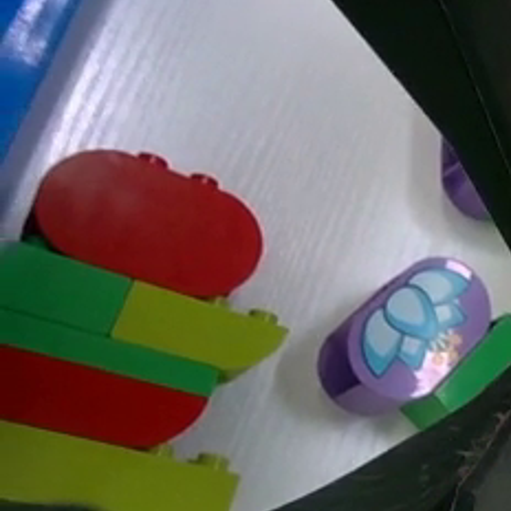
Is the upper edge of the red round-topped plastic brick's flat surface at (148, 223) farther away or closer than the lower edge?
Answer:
farther away
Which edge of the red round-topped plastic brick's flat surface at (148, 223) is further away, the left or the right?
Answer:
right
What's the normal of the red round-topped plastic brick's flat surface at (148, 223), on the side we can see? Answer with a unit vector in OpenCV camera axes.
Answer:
(0.27, -0.29, -0.92)
